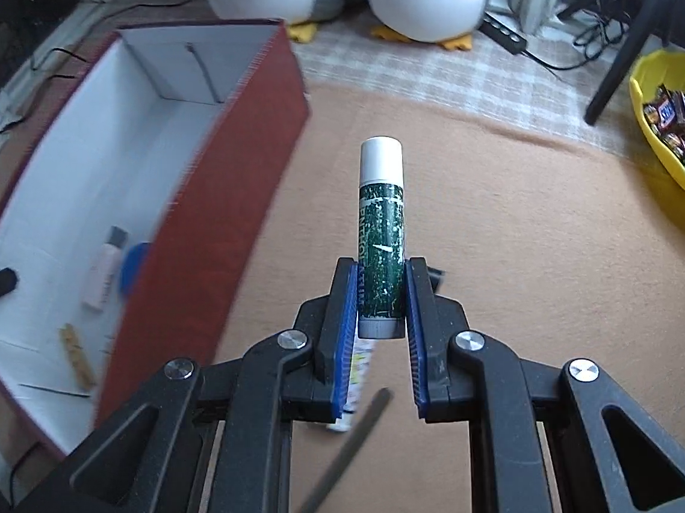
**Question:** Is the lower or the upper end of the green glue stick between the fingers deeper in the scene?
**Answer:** the upper end

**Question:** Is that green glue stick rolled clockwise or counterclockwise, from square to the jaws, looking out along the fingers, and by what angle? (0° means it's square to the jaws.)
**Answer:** 0 degrees

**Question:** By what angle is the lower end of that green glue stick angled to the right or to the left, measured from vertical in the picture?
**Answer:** 0 degrees

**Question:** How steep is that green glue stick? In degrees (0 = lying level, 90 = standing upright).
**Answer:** 7 degrees

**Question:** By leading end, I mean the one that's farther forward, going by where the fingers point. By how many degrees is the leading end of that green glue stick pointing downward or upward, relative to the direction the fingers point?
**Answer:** upward by 50 degrees

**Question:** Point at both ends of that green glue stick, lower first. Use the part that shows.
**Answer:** <381, 339> and <381, 136>

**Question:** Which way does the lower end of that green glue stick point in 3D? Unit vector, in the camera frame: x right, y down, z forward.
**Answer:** x=-0.03, y=0.98, z=-0.21

